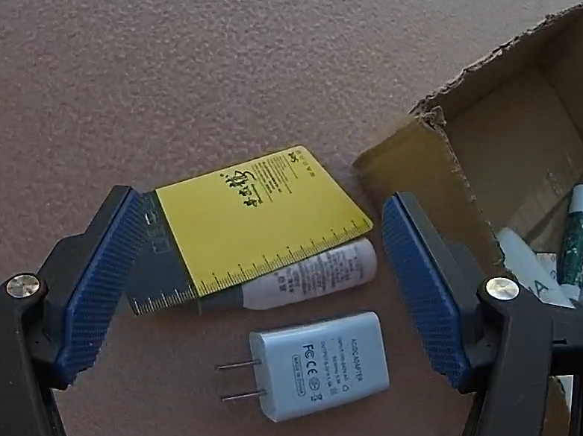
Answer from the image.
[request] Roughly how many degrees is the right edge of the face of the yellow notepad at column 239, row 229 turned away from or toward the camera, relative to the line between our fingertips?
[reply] Away by 6°.
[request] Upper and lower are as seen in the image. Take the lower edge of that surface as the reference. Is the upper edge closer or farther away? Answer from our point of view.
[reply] Farther away.
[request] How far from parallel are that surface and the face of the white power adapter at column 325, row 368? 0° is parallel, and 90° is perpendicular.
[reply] 21°.
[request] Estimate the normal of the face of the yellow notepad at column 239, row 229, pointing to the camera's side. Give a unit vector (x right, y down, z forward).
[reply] [0.17, -0.50, -0.85]
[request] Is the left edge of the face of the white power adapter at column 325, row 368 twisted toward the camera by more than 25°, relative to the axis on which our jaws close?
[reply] No.
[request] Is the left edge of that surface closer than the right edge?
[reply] Yes.
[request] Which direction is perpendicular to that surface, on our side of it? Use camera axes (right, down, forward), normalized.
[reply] [0.33, -0.17, -0.93]
